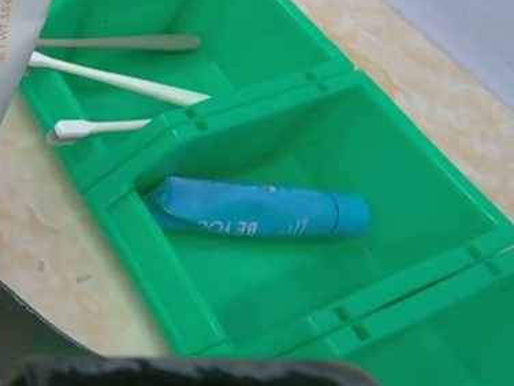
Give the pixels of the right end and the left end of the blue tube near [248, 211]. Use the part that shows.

[369, 221] and [143, 202]

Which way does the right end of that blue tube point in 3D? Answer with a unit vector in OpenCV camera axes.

x=0.84, y=0.07, z=0.55

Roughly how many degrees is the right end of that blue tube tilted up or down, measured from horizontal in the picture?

down by 5°

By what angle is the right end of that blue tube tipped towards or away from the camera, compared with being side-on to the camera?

away by 33°

